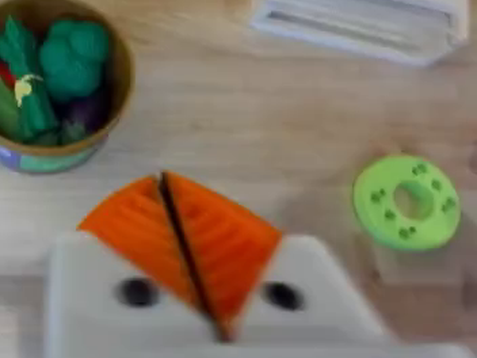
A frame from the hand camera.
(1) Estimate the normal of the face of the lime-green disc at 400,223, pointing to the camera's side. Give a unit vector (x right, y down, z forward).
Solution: (0.37, -0.26, -0.89)
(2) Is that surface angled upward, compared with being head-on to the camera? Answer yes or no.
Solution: yes
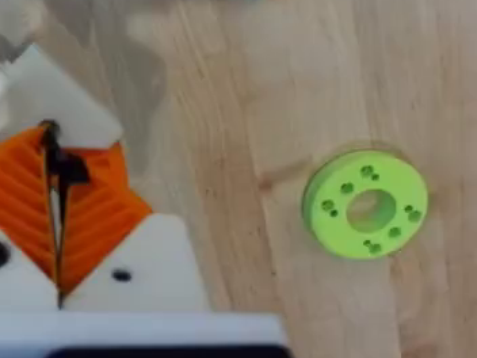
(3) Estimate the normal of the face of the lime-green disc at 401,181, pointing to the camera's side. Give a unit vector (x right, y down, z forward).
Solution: (0.30, 0.37, -0.88)
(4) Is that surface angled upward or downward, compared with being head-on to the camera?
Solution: down
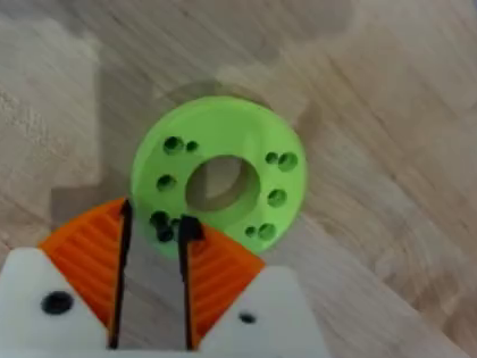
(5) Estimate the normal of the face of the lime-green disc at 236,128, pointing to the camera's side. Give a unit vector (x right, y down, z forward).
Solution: (0.30, 0.31, -0.90)
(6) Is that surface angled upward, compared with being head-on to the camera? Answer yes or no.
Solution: no
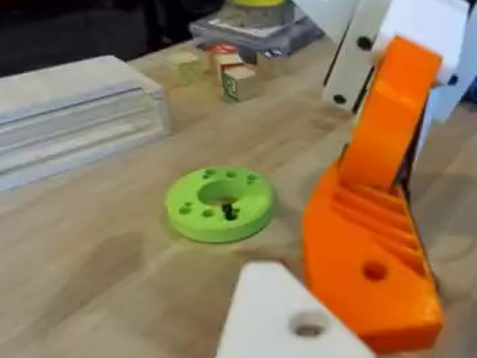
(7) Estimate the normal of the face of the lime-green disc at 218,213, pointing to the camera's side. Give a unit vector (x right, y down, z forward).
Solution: (-0.07, -0.80, -0.59)
